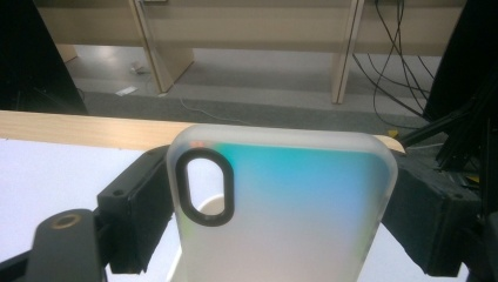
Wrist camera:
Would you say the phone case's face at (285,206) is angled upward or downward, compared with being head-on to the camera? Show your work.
Normal (right, down, forward): (-0.04, 0.44, -0.90)
Result: Down

